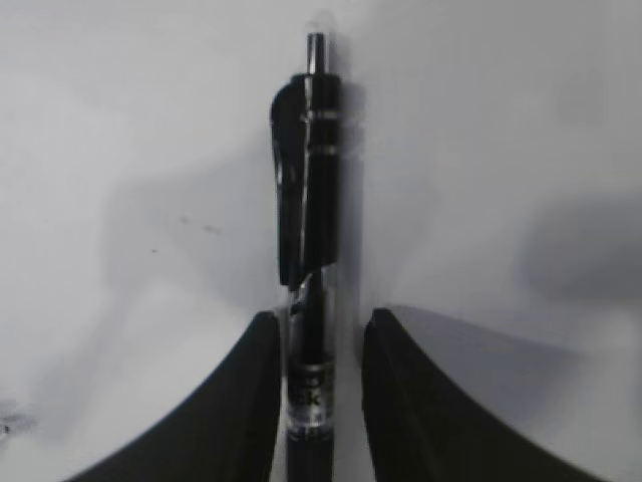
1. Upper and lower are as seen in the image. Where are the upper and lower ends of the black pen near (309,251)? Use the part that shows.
(307,33) and (311,481)
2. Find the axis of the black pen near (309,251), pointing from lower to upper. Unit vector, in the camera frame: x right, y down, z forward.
x=-0.01, y=-0.99, z=-0.14
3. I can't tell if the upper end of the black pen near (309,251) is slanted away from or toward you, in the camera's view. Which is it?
Toward
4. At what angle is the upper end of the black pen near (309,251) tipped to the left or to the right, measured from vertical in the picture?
Left by 1°
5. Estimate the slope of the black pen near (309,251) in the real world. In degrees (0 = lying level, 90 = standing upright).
2°
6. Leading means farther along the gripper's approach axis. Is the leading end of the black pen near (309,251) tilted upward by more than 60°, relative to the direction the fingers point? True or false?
True
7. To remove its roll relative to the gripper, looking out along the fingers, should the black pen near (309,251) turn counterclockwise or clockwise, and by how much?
0°
